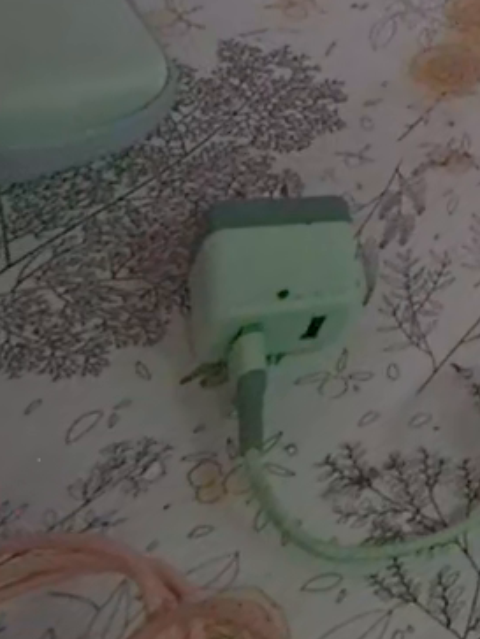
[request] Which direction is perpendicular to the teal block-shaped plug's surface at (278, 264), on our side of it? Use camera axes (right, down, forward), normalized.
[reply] (0.25, -0.57, -0.79)
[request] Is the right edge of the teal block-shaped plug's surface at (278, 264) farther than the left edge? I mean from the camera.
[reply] yes
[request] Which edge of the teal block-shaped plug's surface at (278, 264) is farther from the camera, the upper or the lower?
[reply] the upper edge
